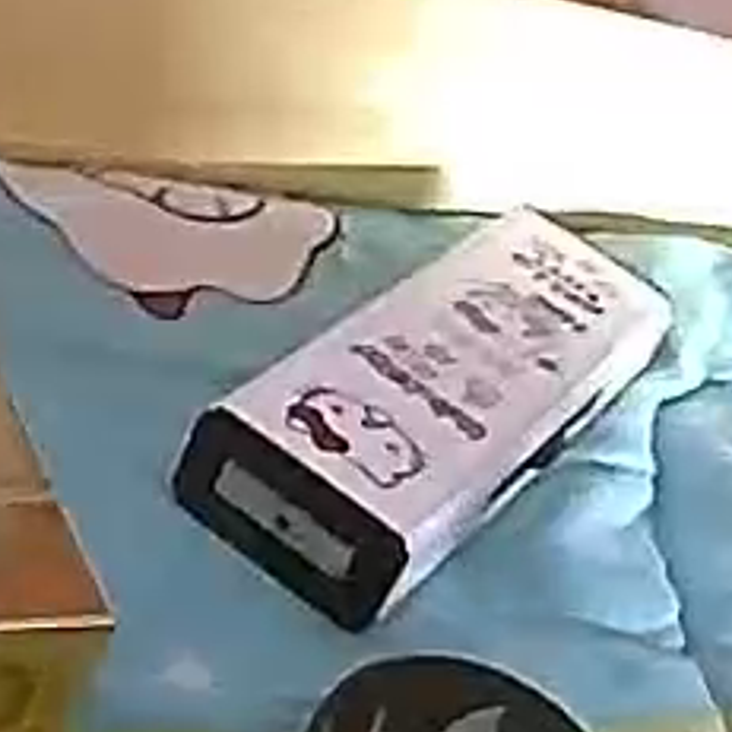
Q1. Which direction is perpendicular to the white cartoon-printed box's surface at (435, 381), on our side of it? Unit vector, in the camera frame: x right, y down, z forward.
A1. [0.37, -0.78, -0.51]

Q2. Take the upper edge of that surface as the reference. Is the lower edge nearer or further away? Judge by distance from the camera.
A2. Nearer.

